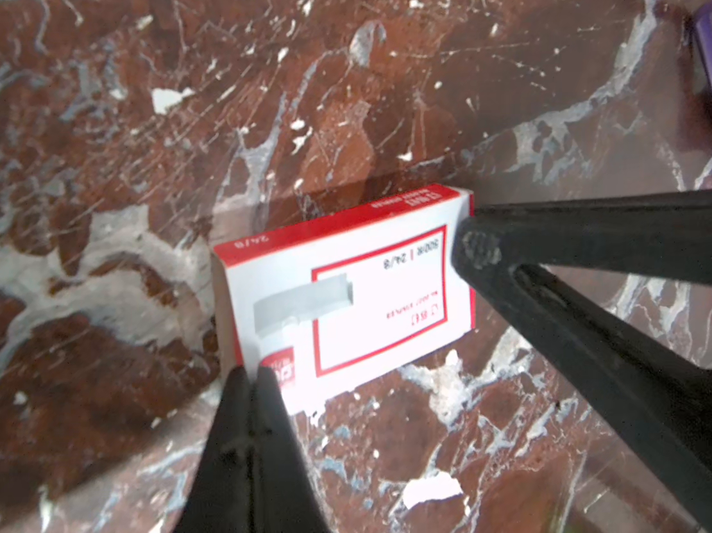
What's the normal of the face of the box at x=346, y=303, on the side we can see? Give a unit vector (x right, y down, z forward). x=0.60, y=0.36, z=-0.72
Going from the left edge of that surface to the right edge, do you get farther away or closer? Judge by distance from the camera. farther away
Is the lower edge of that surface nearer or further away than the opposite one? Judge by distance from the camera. further away
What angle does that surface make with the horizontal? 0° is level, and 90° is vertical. 2 deg
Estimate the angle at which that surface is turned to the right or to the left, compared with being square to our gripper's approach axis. right by 24 deg
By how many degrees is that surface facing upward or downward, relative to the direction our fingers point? up by 17 deg
